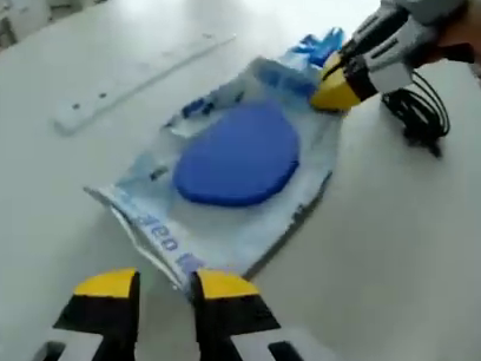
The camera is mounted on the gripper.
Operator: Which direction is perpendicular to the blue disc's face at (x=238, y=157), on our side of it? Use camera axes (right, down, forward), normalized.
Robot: x=0.06, y=-0.61, z=-0.79
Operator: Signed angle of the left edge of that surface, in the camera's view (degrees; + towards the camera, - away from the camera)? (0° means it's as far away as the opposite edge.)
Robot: 3
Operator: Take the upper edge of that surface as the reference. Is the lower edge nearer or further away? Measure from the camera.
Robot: nearer
